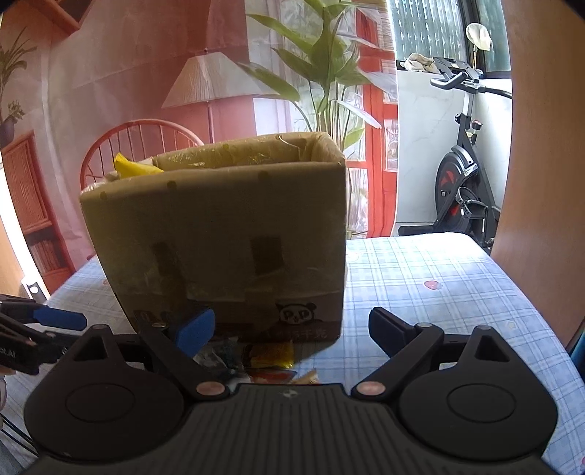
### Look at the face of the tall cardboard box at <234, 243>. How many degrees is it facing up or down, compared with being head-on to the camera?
29° down.

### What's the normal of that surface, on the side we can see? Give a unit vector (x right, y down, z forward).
[-0.04, 0.45, -0.89]

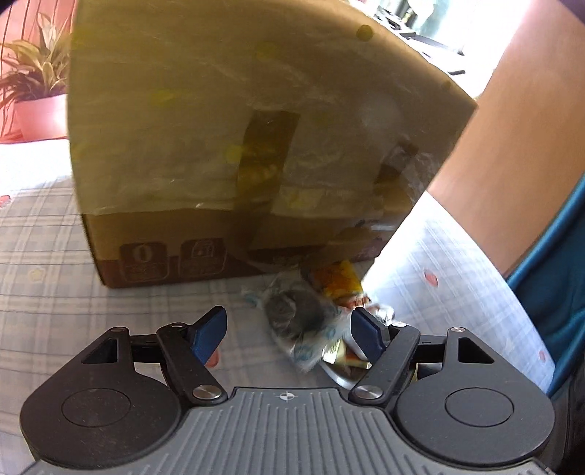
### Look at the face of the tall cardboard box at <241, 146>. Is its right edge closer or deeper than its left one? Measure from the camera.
Deeper.

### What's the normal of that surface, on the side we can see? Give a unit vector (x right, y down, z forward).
[0.36, 0.72, -0.60]

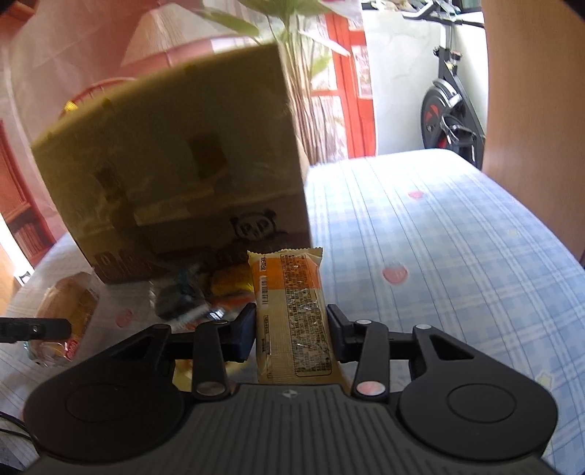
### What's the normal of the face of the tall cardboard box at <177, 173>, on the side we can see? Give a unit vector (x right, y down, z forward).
[0.03, 0.59, -0.81]

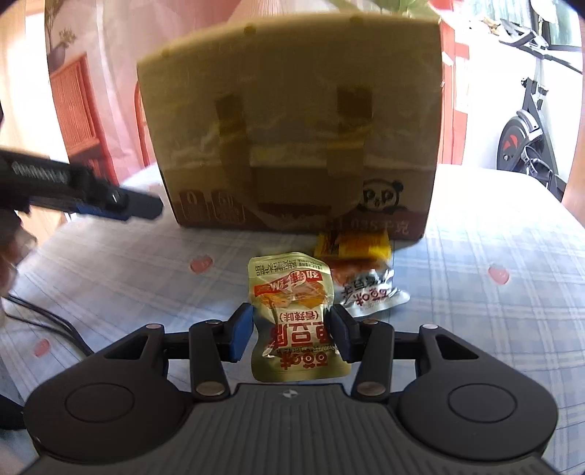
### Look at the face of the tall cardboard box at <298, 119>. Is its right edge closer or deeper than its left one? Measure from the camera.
Closer.

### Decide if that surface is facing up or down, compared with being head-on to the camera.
Down.

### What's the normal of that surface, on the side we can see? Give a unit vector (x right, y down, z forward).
[-0.25, 0.57, -0.78]

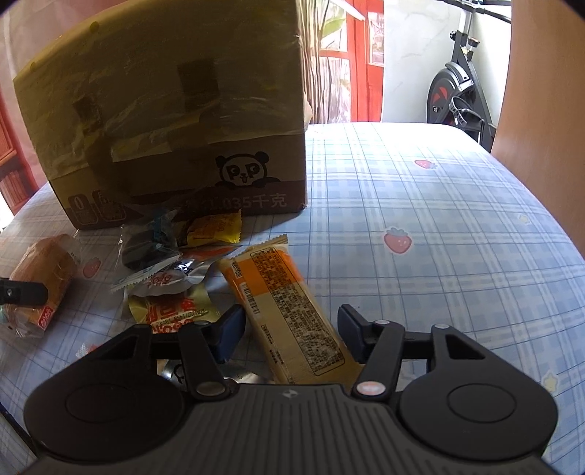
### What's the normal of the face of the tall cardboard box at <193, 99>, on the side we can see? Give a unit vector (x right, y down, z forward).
[0.01, 0.68, -0.74]

